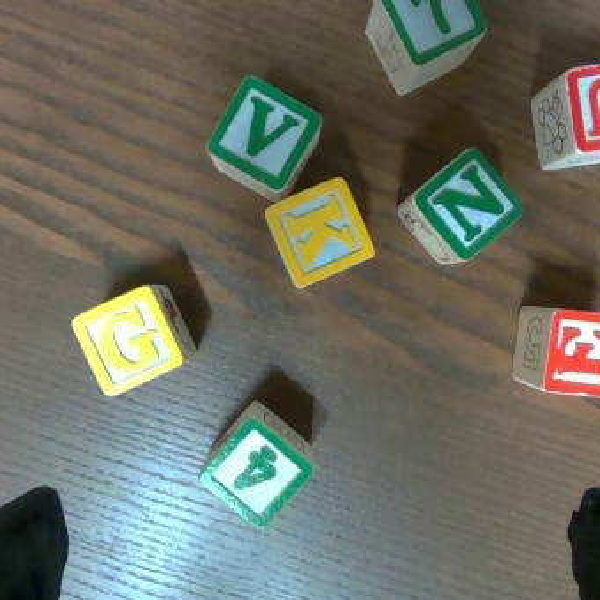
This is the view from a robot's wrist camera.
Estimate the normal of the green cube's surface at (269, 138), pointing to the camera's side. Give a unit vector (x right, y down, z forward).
(0.02, 0.01, -1.00)
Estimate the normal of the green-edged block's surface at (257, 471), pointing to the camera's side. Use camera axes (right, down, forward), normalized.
(0.02, 0.01, -1.00)
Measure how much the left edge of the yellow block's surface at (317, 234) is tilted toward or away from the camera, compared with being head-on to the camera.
toward by 3°
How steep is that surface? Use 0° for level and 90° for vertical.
1°
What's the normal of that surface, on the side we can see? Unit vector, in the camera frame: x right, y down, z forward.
(0.03, 0.03, -1.00)
